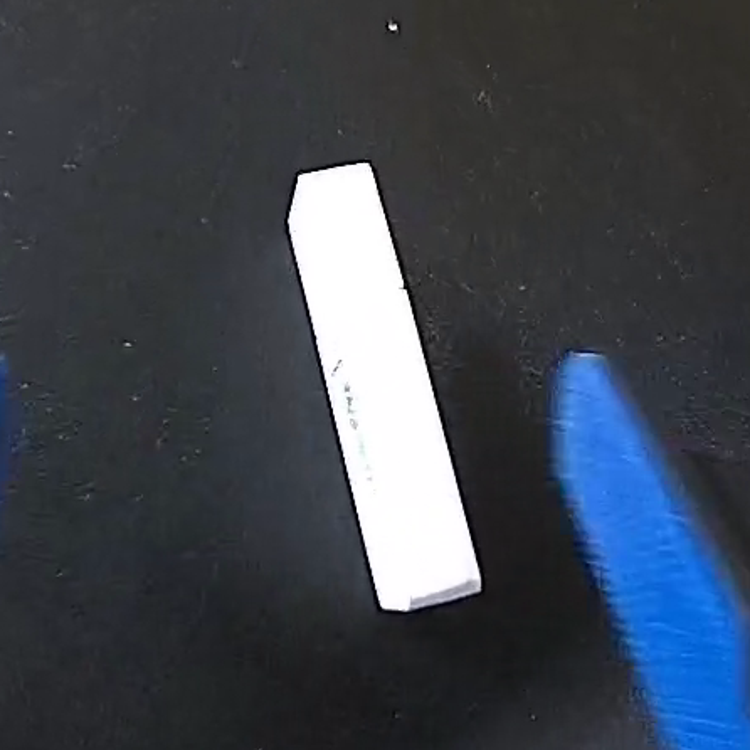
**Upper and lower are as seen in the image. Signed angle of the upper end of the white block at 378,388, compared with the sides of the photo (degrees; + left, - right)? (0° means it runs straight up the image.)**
15

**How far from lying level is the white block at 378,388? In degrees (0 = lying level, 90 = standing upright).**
0 deg

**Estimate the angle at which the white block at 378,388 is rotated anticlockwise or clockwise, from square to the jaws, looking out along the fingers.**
17 deg anticlockwise

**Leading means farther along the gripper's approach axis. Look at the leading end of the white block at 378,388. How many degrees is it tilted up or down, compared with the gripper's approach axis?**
49 deg up

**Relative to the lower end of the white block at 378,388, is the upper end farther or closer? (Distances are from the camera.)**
farther

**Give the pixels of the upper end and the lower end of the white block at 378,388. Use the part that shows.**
320,170 and 434,605

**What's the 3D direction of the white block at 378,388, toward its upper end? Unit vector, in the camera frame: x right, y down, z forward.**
x=-0.25, y=-0.95, z=0.17

